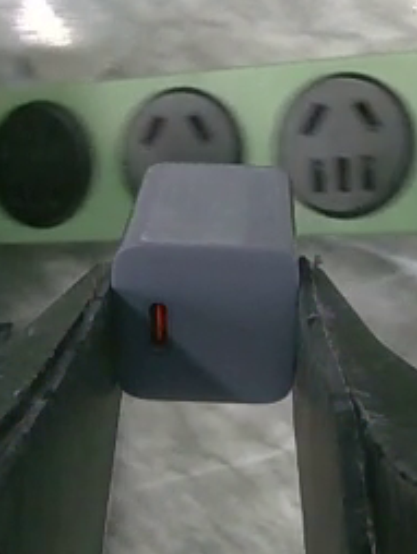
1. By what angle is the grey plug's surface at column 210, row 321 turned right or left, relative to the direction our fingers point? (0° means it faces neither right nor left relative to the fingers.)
2° left.
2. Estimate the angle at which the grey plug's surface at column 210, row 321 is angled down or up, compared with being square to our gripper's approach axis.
27° up.
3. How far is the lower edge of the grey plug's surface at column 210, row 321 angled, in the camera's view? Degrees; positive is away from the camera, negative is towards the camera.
32
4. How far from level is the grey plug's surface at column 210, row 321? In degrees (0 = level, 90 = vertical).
28°.
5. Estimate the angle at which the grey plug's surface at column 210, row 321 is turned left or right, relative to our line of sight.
4° left.
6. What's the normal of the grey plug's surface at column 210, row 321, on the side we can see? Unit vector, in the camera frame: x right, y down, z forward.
x=-0.07, y=0.49, z=-0.87
